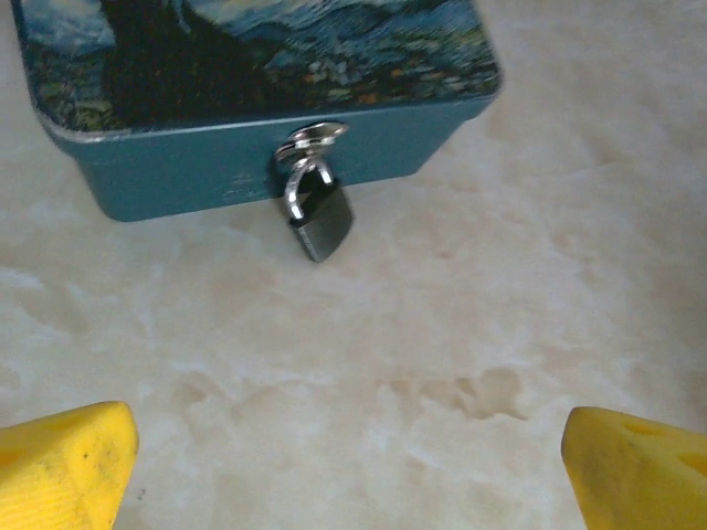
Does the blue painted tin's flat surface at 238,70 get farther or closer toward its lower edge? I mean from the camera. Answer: Closer.
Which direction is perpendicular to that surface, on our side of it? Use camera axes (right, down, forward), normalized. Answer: x=0.32, y=-0.27, z=-0.91
